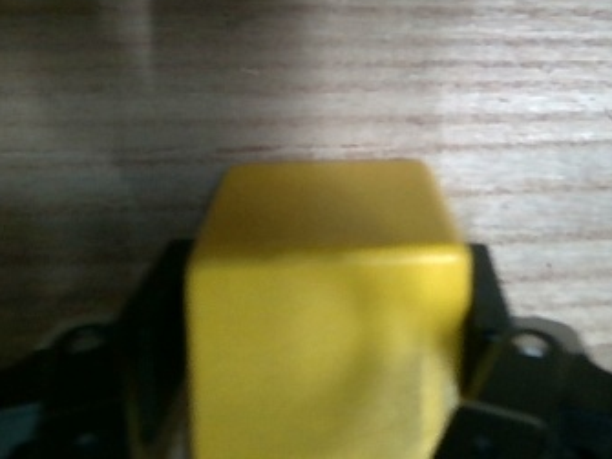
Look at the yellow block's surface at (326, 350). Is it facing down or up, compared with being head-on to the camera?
Down
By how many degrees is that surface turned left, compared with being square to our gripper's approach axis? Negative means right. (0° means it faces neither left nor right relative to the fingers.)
-4
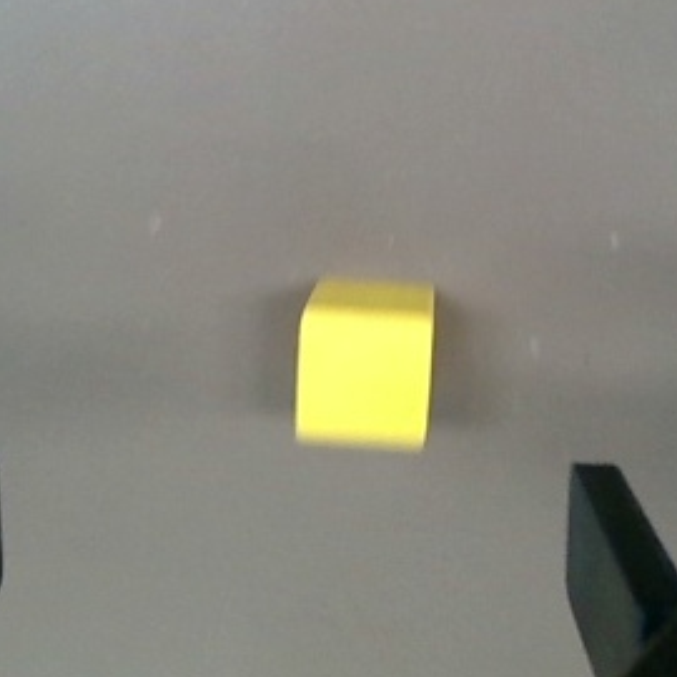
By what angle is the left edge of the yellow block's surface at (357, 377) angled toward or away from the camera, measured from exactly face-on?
5 deg away
